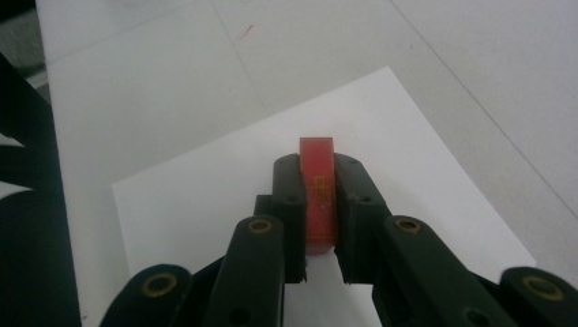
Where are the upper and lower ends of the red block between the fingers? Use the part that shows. [316, 137] and [324, 254]
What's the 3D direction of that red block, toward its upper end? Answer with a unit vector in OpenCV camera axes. [-0.01, -0.89, 0.45]
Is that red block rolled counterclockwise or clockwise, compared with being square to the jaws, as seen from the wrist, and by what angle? Counterclockwise by 1 degree
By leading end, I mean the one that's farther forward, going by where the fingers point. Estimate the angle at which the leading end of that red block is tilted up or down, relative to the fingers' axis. Up by 46 degrees
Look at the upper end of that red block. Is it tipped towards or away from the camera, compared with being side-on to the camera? Away
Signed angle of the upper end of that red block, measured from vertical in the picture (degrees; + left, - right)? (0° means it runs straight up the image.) 4
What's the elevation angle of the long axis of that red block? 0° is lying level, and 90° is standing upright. 5 degrees
